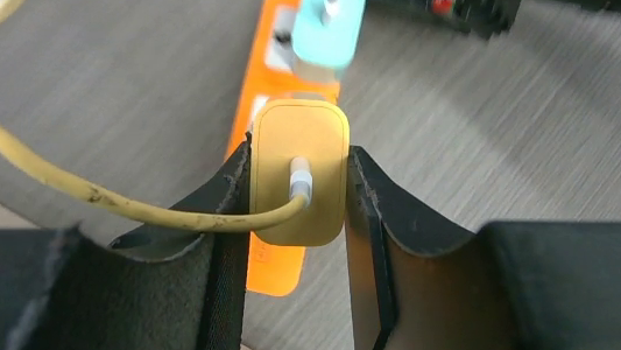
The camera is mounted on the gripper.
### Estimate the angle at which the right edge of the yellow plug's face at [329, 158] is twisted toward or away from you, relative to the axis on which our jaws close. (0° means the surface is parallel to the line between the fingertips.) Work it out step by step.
Normal (right, down, forward): x=0.06, y=0.20, z=-0.98
Line between the fingertips: x=1.00, y=0.00, z=0.01
Result: 3° away from me

